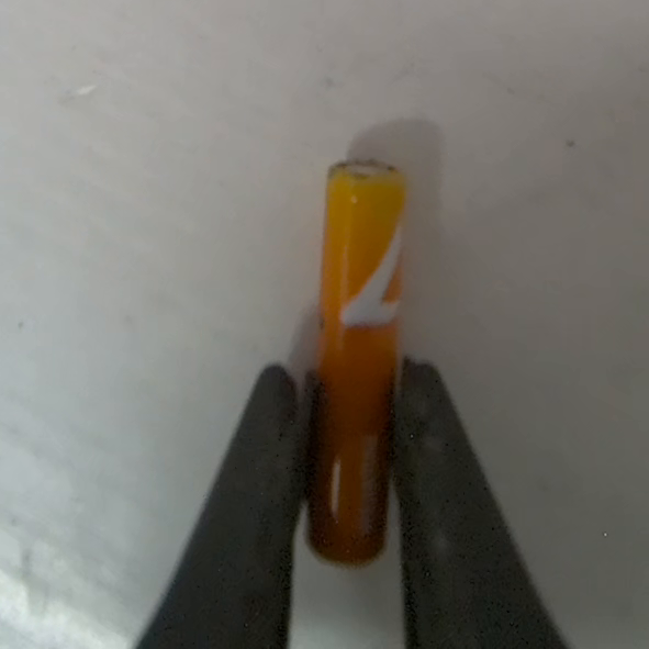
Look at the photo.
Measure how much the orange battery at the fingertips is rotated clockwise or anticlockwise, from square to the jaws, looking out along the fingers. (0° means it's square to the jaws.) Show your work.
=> Ends: upper x=369, y=161; lower x=344, y=563
Axis, lower to upper (right, down, forward): [0.06, -0.94, -0.34]
Fingers: [0.01, -0.77, 0.64]
Result: 5° clockwise
